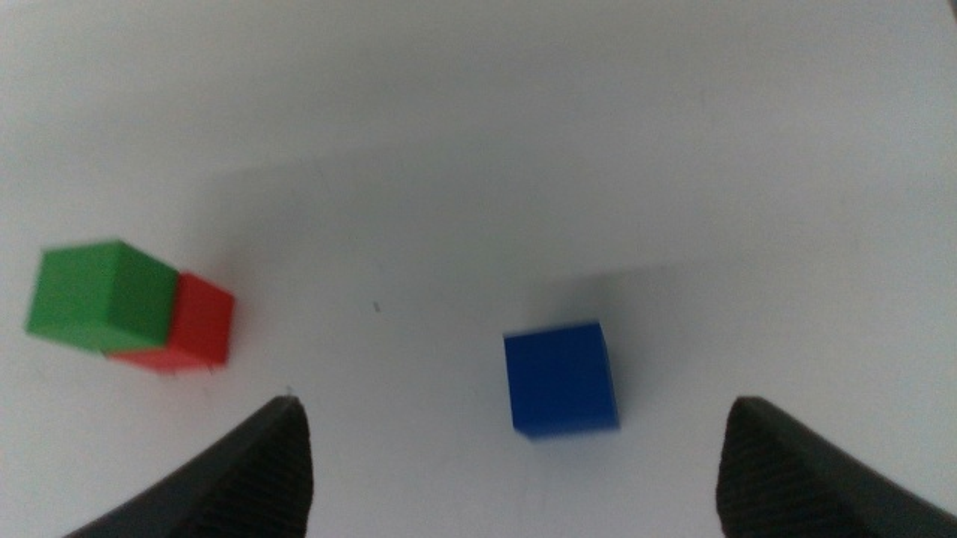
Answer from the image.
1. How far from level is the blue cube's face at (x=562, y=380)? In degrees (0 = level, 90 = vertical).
2°
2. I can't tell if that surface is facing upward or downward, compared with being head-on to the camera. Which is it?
Up
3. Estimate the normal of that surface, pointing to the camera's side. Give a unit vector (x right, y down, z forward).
(-0.23, -0.32, -0.92)
